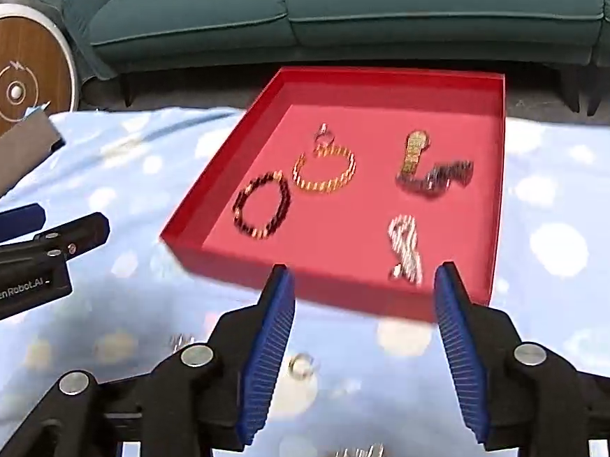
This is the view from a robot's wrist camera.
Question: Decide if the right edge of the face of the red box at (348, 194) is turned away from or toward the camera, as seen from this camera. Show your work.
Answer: Normal (right, down, forward): [-0.22, -0.62, -0.75]
Result: toward the camera

